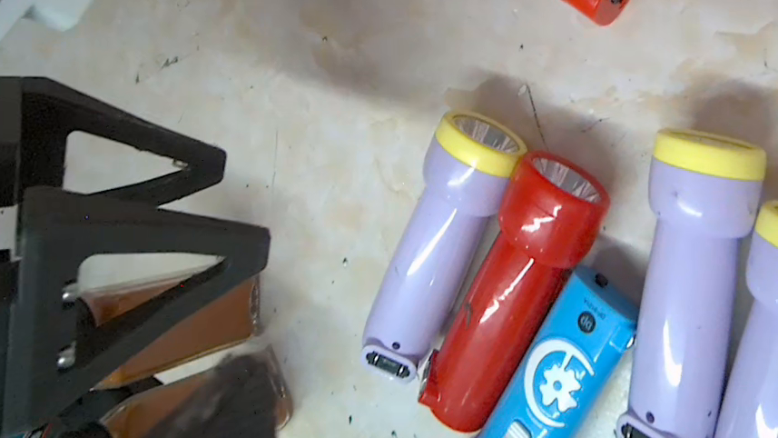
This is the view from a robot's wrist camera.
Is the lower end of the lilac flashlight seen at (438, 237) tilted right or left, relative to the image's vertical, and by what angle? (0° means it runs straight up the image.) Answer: Left by 22°
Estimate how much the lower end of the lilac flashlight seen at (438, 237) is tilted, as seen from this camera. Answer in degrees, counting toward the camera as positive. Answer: -30
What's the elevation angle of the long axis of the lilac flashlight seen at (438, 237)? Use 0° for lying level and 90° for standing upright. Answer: 7°
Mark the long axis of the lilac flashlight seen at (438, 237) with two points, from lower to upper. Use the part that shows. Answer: (384, 375) and (486, 117)
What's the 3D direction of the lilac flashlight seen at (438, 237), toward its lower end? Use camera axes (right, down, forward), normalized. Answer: x=-0.31, y=0.82, z=0.48
